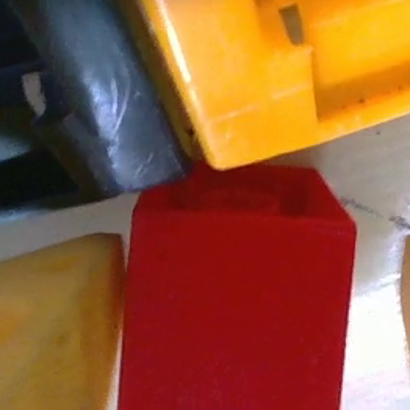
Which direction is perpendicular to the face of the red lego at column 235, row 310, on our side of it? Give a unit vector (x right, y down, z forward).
[-0.03, 0.23, -0.97]
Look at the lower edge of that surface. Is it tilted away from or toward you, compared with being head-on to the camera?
away from me
